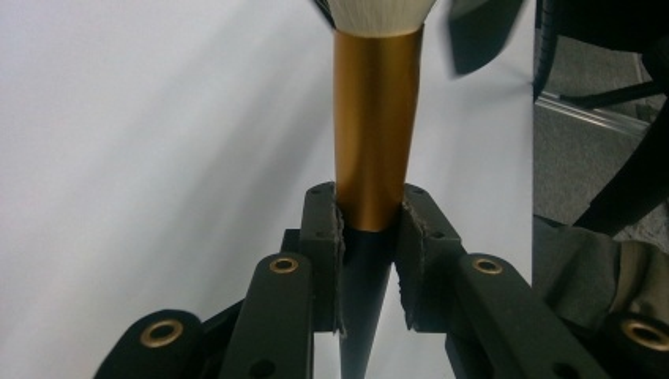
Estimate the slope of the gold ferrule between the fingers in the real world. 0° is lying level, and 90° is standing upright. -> 63°
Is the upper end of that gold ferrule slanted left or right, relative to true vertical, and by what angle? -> 15° left
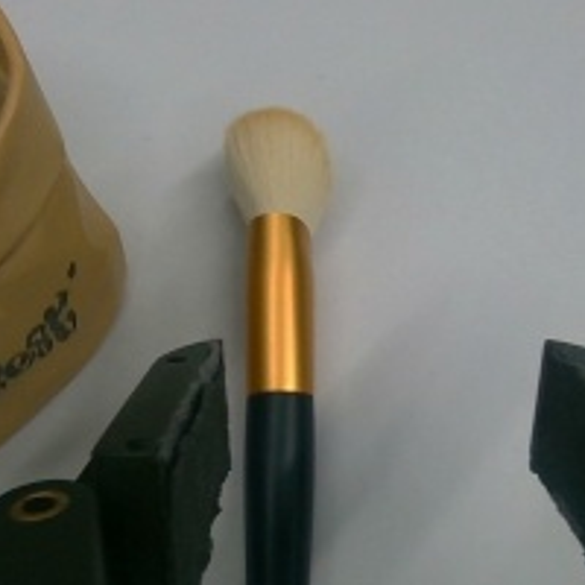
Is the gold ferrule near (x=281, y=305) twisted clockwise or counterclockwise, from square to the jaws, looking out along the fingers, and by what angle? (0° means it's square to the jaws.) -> 1° counterclockwise
